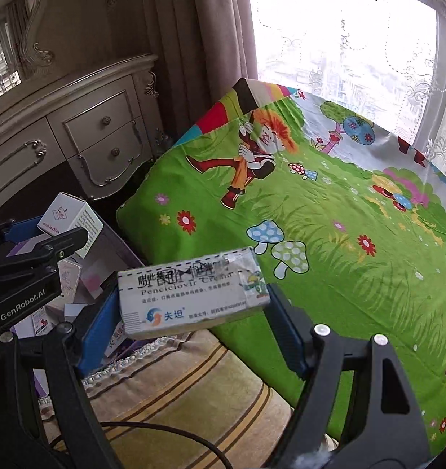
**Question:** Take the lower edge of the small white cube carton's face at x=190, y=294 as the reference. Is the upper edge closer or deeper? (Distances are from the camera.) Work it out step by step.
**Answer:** Normal (right, down, forward): [0.14, -0.51, -0.85]
Result: Deeper.

